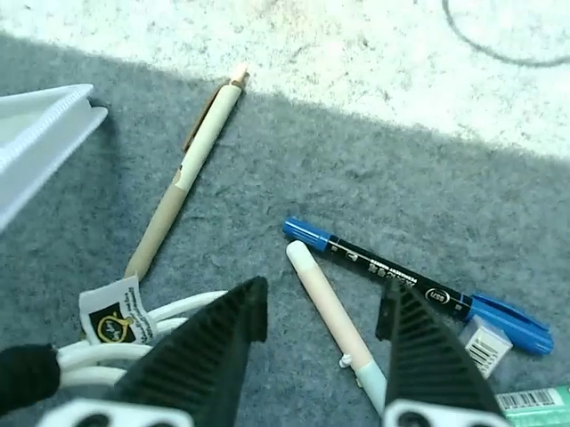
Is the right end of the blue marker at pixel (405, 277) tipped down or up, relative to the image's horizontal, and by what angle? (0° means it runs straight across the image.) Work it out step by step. Ends: right (555, 343); left (283, 223)
Result: 24° down
